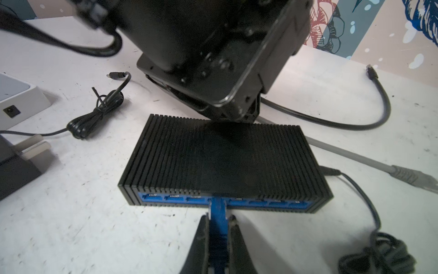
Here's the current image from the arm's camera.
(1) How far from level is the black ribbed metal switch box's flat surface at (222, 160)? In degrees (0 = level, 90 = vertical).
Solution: 2 degrees
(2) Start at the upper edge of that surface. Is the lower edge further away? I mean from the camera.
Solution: No
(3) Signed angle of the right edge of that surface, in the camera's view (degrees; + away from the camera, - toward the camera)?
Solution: 6
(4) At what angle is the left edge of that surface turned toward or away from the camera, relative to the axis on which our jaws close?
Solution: Toward the camera by 3 degrees
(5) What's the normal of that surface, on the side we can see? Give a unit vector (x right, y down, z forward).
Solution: [0.07, -0.67, -0.74]
